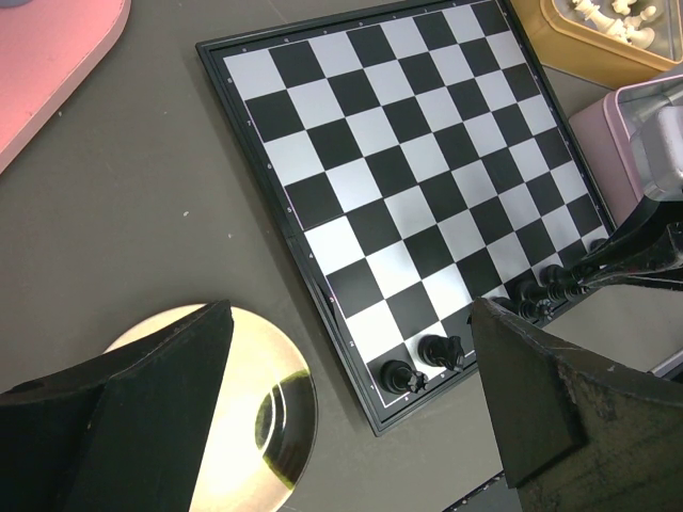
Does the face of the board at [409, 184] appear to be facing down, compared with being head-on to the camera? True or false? false
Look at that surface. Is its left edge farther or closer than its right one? closer
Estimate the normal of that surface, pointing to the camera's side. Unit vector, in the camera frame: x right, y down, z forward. [0.31, -0.17, -0.93]
